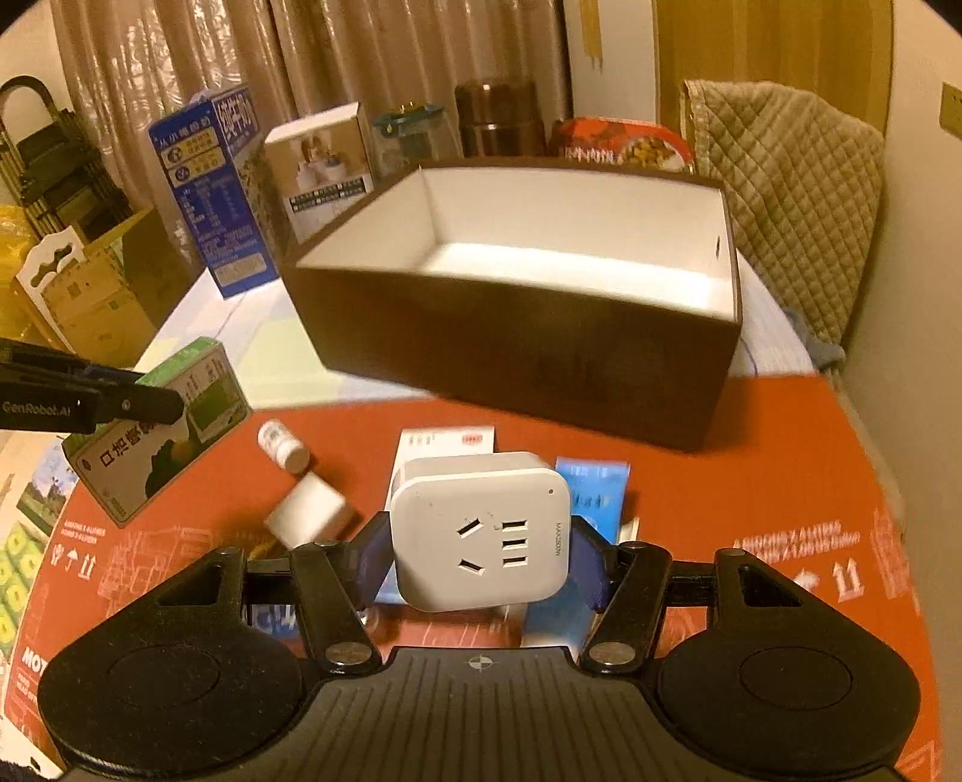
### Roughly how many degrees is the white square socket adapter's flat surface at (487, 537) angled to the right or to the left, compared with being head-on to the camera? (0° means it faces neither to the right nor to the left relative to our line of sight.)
Right by 6°

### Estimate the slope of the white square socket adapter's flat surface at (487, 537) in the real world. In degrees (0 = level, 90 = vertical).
51°

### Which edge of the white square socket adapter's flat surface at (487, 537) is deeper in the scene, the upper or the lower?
Lower

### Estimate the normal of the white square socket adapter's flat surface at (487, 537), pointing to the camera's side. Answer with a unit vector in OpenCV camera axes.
[0.08, 0.10, -0.99]

